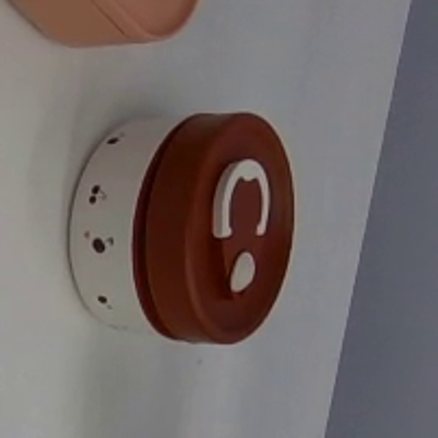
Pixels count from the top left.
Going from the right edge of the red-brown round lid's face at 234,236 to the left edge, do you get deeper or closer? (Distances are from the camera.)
Closer.
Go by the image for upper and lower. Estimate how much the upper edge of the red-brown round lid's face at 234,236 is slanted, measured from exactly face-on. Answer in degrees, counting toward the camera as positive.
3
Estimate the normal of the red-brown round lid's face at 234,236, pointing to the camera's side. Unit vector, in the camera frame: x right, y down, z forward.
x=0.87, y=0.01, z=-0.49
